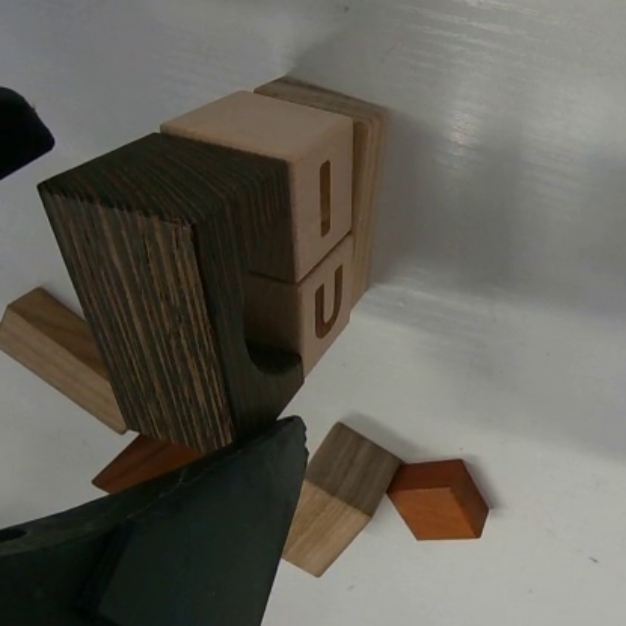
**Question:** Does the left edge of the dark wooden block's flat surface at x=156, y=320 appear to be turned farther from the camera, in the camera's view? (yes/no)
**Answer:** yes

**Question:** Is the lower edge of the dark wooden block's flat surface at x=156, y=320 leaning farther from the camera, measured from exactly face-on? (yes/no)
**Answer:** yes

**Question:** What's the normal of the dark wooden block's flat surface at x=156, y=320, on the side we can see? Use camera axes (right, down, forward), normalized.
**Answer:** (-0.44, 0.52, -0.73)

